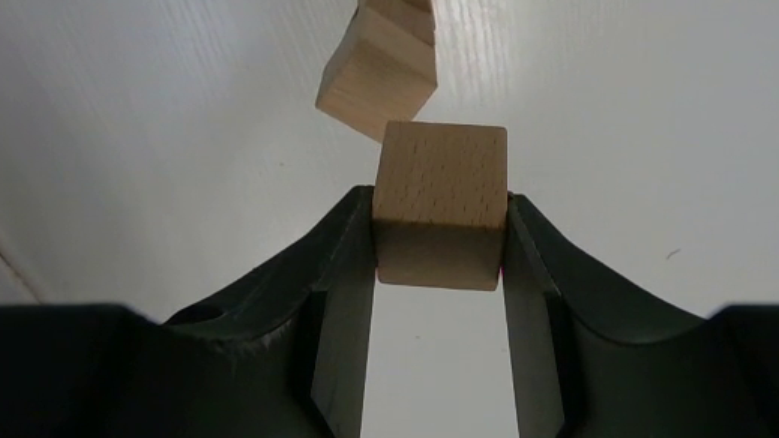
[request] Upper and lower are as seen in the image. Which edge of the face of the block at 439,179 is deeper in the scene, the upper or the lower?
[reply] Upper
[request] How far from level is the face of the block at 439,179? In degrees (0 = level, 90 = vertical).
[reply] 69°
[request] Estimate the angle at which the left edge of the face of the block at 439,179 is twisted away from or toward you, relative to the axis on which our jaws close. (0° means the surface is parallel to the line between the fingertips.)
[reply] 2° toward
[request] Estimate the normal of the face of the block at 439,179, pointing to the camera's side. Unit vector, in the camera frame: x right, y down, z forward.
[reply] (-0.04, -0.47, -0.88)
